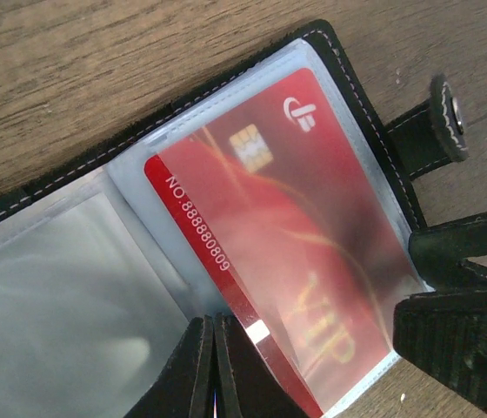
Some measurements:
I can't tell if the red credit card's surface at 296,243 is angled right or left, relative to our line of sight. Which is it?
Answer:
Right
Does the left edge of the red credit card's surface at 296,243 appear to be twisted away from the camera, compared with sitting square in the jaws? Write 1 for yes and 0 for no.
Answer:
0
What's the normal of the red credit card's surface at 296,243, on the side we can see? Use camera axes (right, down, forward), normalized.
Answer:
[0.39, 0.00, -0.92]
